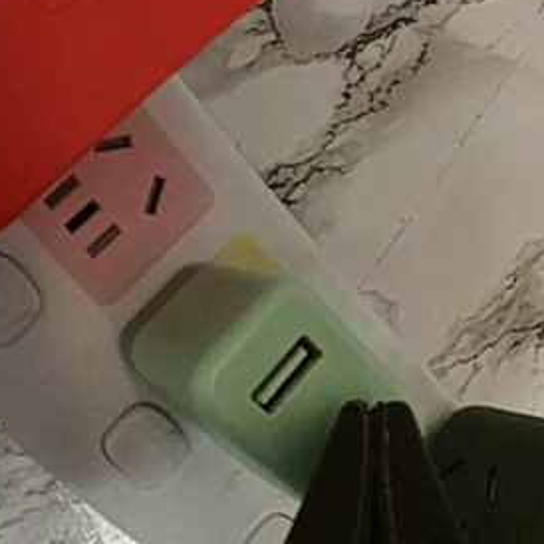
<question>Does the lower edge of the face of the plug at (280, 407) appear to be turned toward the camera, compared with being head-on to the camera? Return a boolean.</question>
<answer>False</answer>
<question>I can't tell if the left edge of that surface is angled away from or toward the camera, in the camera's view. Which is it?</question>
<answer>Toward the camera.</answer>
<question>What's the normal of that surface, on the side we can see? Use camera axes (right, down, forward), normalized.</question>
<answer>(0.44, 0.09, -0.89)</answer>
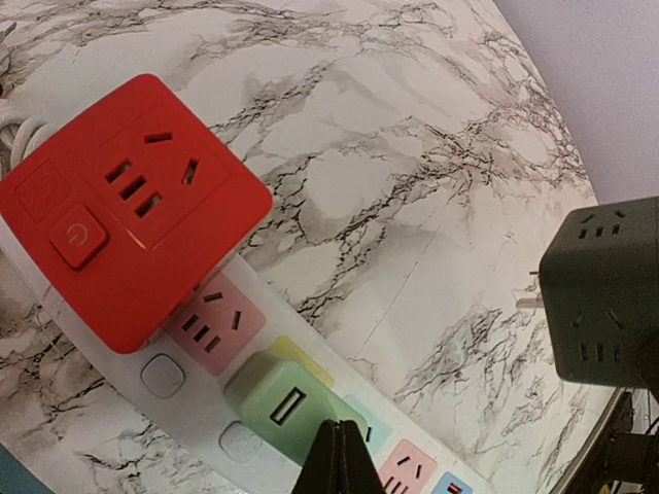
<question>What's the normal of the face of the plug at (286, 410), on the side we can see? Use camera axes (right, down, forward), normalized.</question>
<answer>(0.33, -0.26, -0.91)</answer>
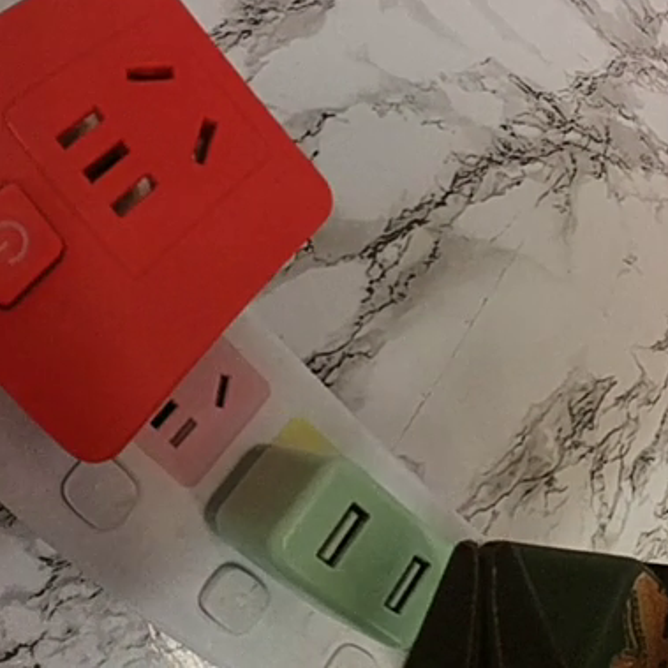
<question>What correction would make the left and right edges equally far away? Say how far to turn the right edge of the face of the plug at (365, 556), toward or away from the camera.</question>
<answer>Turn it 30° toward the camera.</answer>
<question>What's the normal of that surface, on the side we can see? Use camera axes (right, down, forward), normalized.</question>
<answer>(0.45, -0.11, -0.89)</answer>
